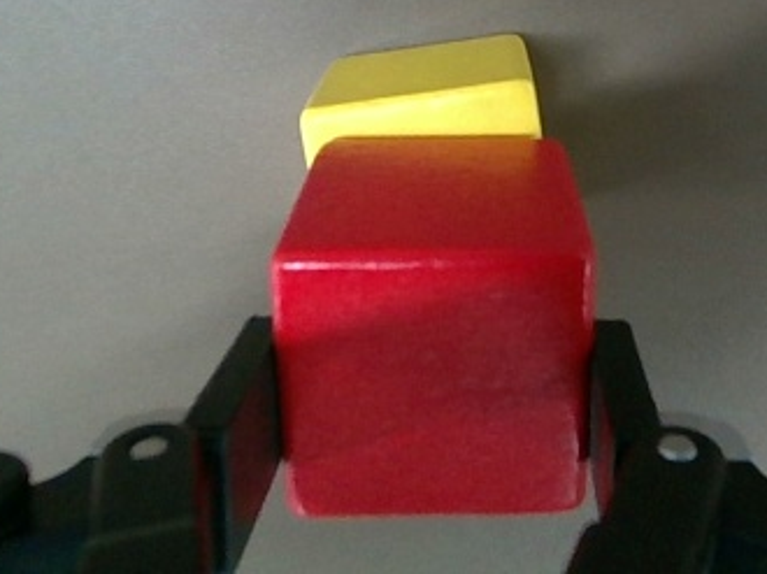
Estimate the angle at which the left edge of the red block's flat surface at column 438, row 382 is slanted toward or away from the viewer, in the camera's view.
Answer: 3° away from the viewer.
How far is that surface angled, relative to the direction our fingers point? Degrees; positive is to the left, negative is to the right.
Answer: -1
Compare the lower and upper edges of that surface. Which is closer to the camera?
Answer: The upper edge.
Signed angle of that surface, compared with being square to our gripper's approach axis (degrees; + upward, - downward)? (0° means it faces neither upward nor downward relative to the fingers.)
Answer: -5
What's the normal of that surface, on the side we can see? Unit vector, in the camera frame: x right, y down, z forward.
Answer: x=-0.10, y=0.44, z=-0.89
